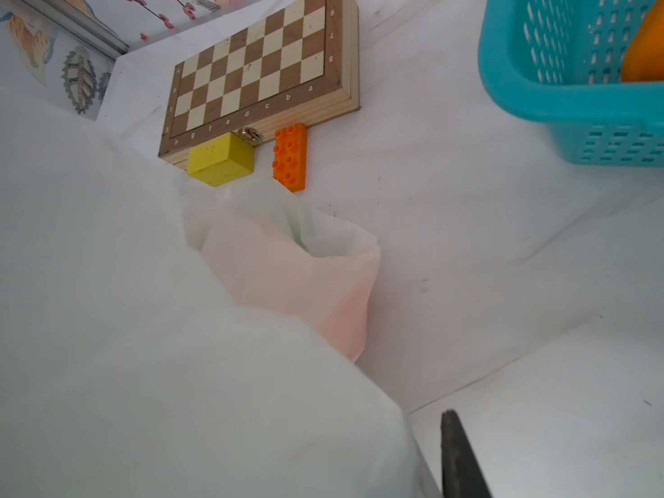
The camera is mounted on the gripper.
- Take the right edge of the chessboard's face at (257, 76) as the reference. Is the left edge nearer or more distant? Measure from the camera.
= More distant.
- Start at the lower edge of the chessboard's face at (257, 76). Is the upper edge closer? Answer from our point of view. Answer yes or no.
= No.
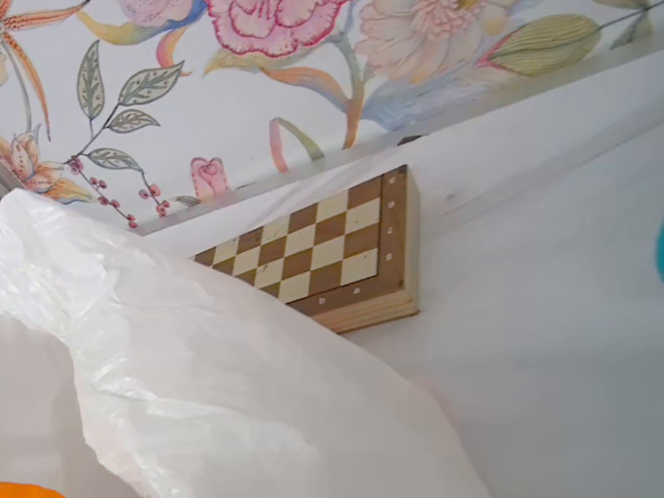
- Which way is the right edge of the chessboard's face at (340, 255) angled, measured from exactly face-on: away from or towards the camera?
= Towards.
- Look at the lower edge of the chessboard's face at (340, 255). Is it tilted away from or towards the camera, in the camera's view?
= Towards.
